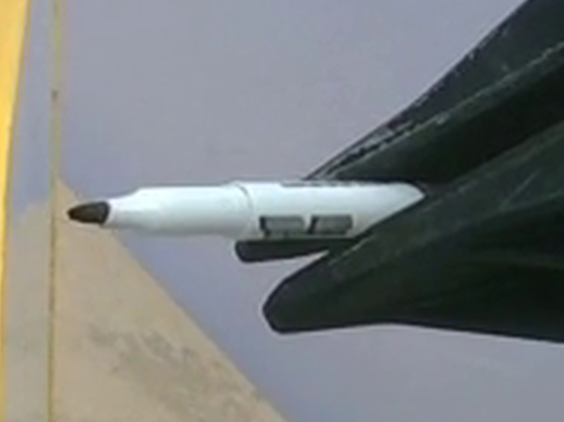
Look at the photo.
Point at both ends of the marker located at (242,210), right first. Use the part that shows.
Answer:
(420,207) and (70,214)
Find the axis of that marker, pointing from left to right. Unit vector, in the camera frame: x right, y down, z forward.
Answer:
x=0.71, y=0.00, z=0.70
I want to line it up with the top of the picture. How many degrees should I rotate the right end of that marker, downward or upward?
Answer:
Turn it 1° down
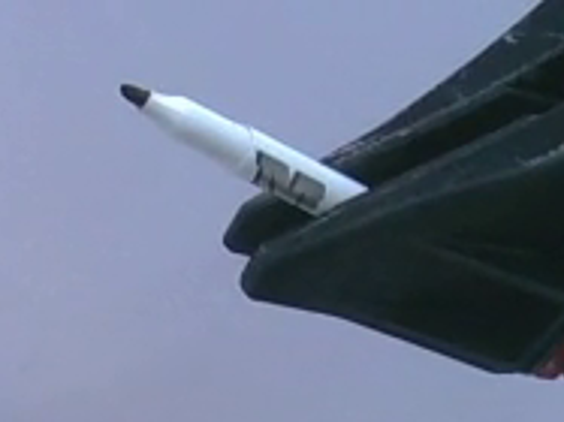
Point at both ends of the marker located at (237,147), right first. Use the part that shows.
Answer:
(354,208) and (121,87)
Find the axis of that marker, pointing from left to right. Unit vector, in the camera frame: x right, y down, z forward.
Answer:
x=0.68, y=0.36, z=0.64
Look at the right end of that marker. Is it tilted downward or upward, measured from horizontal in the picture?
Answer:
Down
